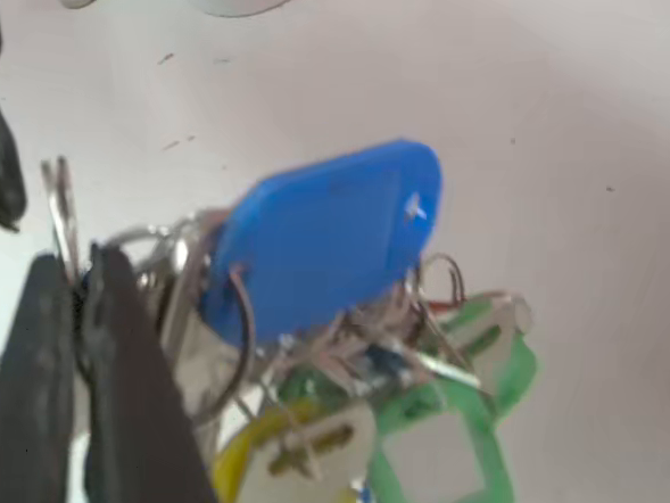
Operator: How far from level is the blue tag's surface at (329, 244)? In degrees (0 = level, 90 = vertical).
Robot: 84 degrees.
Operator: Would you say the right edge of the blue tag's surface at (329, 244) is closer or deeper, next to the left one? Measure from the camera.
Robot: Deeper.
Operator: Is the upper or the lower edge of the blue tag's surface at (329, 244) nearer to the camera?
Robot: The upper edge.
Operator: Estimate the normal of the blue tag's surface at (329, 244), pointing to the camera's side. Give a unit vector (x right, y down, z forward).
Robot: [0.73, 0.42, -0.54]
